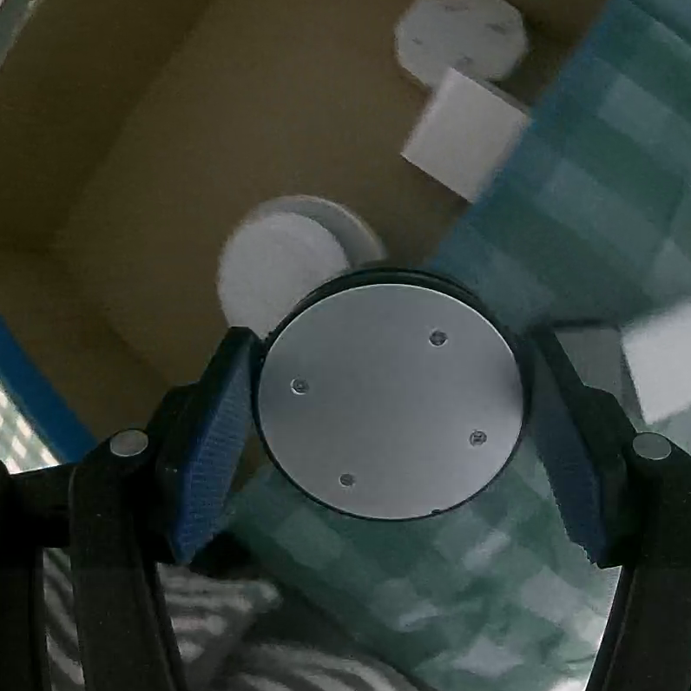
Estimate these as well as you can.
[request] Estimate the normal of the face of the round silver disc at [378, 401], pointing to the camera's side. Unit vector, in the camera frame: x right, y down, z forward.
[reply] [-0.12, 0.23, -0.97]
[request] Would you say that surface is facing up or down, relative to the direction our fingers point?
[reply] Up
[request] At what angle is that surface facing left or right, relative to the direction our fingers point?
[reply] Left by 2 deg
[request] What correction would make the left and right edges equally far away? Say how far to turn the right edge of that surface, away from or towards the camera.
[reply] Turn it away from the camera by 4 deg
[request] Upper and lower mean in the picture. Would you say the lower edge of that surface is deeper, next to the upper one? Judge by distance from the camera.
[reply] Yes
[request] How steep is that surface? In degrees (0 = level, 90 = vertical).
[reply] 10 deg
